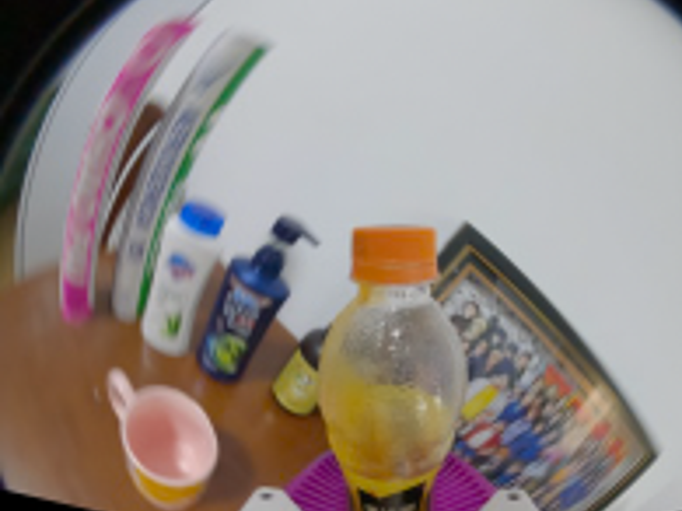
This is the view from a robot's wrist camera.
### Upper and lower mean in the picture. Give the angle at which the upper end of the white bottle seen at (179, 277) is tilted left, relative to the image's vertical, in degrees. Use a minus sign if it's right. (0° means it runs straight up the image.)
-16

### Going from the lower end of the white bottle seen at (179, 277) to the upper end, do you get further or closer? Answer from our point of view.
closer

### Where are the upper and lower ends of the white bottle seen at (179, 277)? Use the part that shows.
(205, 204) and (162, 352)

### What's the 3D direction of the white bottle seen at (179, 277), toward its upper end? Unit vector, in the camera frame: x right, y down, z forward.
(0.53, -0.79, -0.31)

